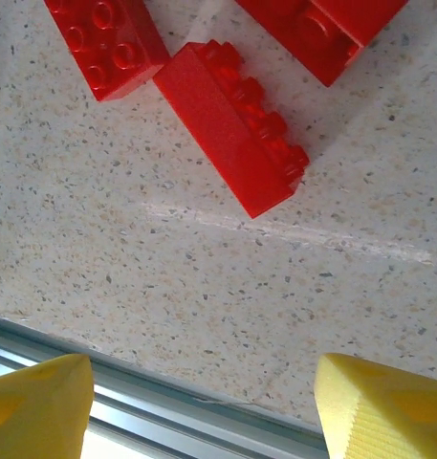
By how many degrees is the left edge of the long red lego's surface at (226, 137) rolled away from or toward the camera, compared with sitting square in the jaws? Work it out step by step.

Normal (right, down, forward): (-0.29, 0.37, -0.88)
Line between the fingertips: (1.00, -0.01, 0.05)
Result: 19° away

